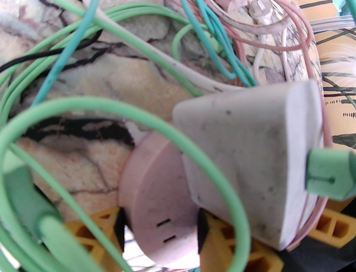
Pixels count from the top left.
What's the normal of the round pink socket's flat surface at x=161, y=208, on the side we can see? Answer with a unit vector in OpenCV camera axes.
[0.43, 0.12, -0.89]
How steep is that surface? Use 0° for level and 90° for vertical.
9°
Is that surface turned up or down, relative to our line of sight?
down
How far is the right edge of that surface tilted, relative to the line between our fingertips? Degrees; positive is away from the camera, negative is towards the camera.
18
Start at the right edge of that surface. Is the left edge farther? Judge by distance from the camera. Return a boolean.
false
